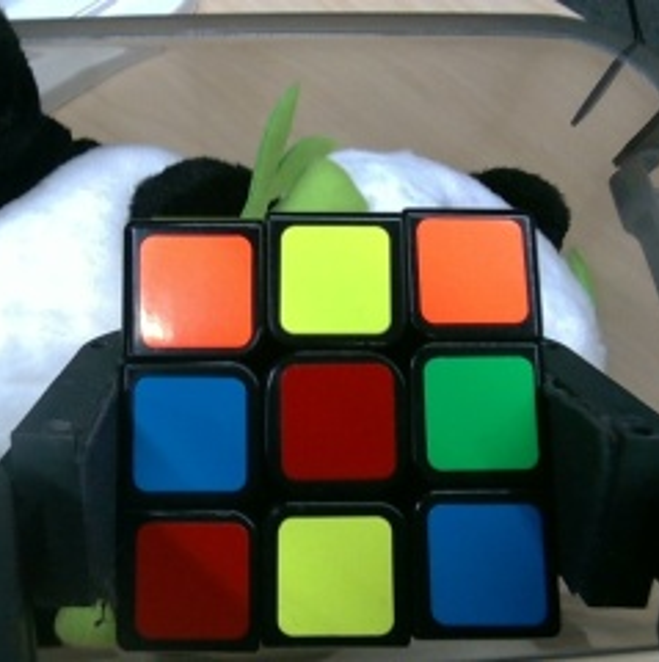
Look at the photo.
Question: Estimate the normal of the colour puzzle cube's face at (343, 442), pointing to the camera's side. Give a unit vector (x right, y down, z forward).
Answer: x=0.09, y=-0.11, z=-0.99

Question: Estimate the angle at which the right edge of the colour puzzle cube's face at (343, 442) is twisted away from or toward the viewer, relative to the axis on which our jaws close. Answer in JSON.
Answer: {"direction": "toward", "degrees": 1}

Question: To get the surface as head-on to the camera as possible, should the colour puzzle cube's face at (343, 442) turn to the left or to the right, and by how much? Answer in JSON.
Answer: {"turn": "left", "degrees": 6}

